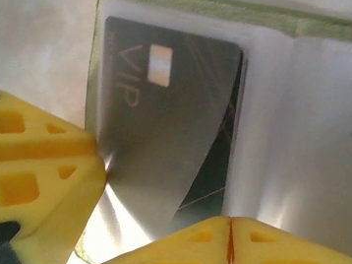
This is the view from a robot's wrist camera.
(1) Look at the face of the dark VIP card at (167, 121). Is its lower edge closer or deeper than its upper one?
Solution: Deeper
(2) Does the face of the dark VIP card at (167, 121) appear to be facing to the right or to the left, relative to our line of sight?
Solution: To the left
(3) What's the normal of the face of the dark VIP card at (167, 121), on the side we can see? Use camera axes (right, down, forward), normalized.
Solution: (-0.66, 0.20, -0.72)
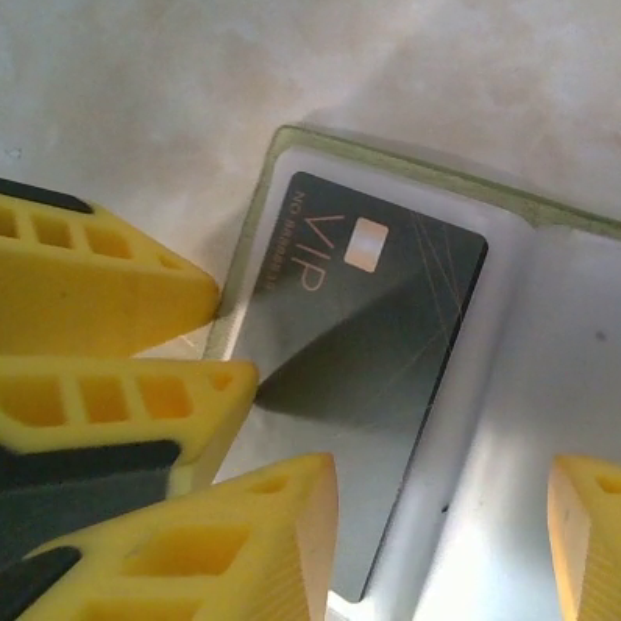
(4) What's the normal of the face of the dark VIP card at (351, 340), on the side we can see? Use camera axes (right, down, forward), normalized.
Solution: (-0.53, -0.02, -0.85)
